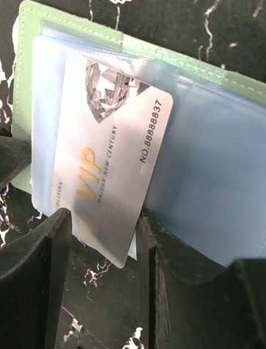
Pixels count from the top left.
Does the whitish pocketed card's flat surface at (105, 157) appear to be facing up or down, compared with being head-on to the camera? Down
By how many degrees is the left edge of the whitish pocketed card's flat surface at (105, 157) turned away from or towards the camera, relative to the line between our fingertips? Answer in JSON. {"direction": "away", "degrees": 31}
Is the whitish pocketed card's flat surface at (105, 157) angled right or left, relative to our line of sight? Left
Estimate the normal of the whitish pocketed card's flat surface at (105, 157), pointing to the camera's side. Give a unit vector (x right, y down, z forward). [-0.47, 0.34, -0.81]
